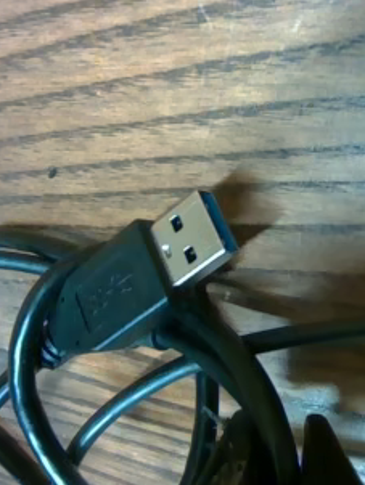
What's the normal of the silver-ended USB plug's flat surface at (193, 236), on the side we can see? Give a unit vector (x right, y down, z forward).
[-0.48, -0.12, -0.87]
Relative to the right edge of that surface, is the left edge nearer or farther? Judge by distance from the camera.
farther
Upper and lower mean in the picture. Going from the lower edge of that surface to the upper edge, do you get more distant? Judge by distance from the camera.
yes
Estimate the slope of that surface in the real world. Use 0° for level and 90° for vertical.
24°
